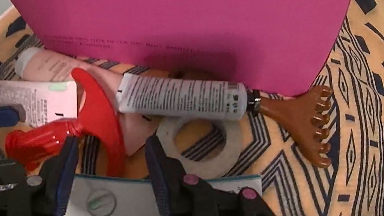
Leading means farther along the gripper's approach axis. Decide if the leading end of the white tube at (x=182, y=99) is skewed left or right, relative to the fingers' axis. Left
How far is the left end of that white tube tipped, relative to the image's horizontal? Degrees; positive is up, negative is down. 6
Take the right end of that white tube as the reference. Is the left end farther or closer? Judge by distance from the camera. Farther
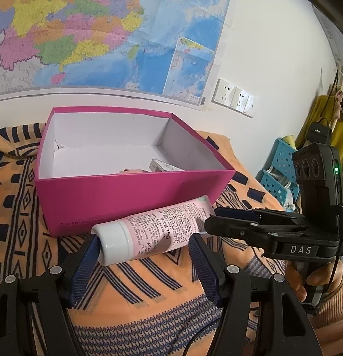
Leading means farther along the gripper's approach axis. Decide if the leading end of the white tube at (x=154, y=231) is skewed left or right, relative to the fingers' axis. Right
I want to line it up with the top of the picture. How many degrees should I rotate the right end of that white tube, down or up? Turn it 19° down
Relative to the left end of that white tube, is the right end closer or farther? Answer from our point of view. Farther
